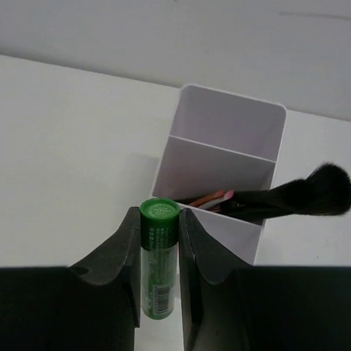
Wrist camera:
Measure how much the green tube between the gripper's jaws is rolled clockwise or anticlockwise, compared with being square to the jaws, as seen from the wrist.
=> Clockwise by 2 degrees
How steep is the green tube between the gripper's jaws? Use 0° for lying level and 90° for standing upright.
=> 61 degrees
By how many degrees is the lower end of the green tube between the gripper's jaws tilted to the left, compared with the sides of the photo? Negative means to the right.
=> 1
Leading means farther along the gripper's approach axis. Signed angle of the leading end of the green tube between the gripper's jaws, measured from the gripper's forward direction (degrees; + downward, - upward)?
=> -65
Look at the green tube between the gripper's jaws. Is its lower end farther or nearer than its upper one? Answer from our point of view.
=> Farther
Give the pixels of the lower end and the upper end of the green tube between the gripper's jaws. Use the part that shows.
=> 157,319 and 160,198
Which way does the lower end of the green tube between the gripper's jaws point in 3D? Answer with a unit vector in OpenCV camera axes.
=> x=-0.04, y=0.91, z=0.42
